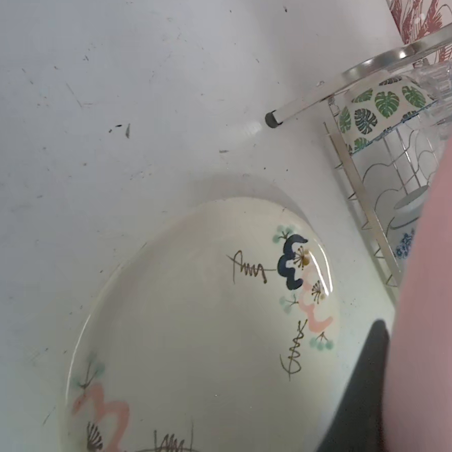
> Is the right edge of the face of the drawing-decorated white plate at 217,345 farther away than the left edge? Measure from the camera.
Yes
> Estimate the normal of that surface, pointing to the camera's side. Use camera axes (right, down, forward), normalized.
[0.48, -0.07, -0.87]
